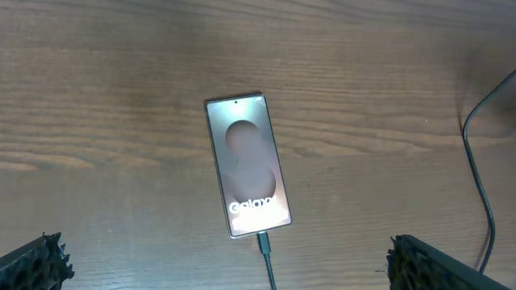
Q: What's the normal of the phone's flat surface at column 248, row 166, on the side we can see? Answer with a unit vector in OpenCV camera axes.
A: [0.26, -0.15, -0.95]
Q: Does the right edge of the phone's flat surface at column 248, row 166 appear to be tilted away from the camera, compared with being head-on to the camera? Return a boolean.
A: true
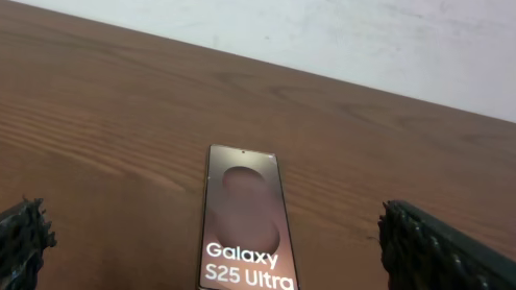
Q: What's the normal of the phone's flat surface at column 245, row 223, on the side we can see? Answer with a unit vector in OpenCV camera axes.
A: [0.25, -0.76, -0.60]
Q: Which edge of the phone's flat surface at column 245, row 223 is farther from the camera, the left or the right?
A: the right edge
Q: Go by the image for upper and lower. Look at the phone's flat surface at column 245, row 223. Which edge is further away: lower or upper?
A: the upper edge
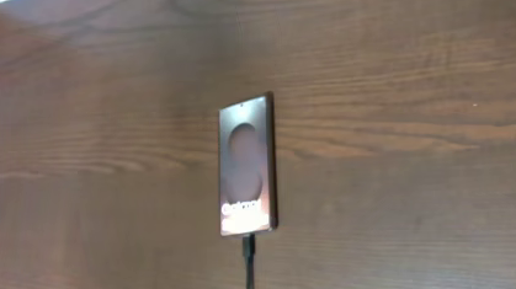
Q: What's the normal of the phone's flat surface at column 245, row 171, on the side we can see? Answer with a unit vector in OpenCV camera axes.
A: [-0.65, -0.21, -0.73]
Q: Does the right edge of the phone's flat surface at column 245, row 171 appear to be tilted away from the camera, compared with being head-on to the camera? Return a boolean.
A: false
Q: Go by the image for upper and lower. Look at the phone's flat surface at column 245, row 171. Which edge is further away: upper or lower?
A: the upper edge
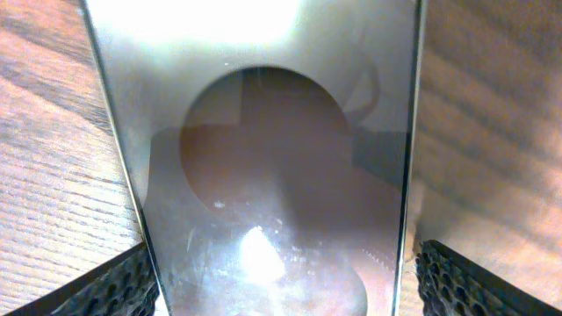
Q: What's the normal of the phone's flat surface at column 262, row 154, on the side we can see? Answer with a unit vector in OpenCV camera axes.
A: [0.03, 0.32, -0.95]
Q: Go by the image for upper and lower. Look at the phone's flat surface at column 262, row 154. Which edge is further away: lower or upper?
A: the lower edge
